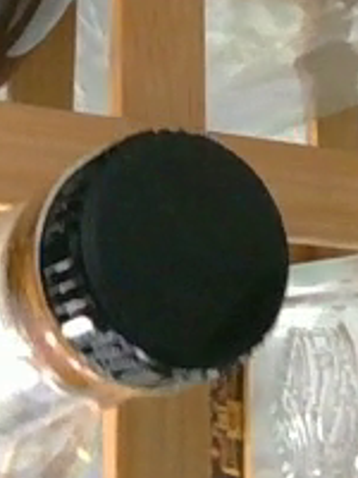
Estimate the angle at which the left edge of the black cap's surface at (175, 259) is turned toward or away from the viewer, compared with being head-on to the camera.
27° toward the viewer
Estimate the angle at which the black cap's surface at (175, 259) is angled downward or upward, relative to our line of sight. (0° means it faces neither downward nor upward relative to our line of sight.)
13° upward
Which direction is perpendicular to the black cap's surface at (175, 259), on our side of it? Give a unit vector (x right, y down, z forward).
x=0.45, y=-0.22, z=-0.86
